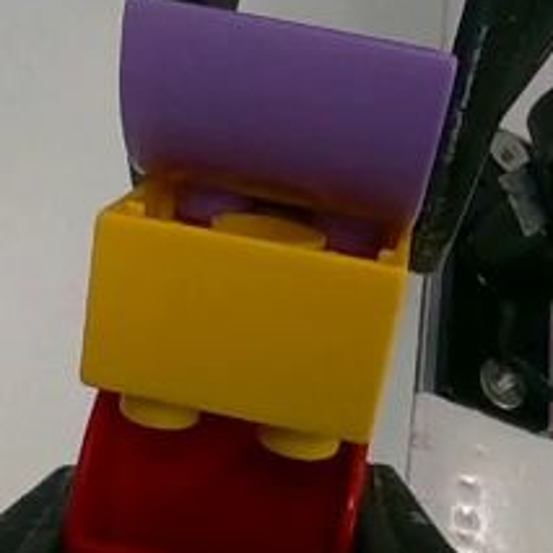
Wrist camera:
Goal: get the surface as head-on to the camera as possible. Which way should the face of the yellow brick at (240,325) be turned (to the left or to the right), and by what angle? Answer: turn it 8° right
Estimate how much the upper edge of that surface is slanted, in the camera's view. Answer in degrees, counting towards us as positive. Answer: 17
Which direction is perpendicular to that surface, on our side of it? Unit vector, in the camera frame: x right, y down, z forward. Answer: [-0.09, 0.25, -0.96]
